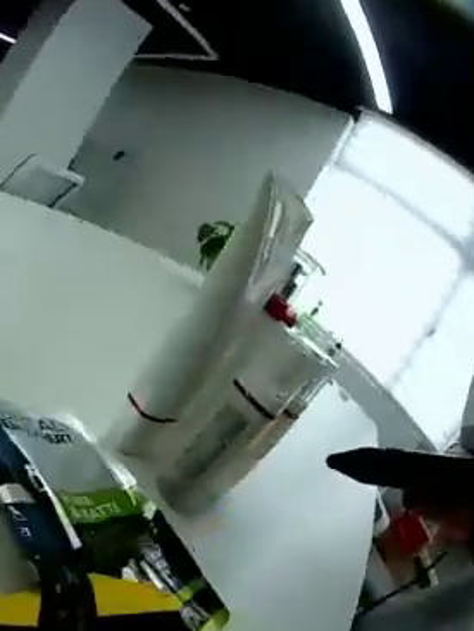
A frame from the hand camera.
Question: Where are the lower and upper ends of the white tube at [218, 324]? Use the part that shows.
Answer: [126, 453] and [299, 191]

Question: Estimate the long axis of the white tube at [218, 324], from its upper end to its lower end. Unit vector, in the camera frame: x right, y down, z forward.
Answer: [-0.57, 0.82, 0.09]

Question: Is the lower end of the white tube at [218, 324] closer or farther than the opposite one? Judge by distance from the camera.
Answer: Farther.

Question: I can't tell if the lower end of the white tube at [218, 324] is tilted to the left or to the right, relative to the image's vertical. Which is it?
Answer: Left.

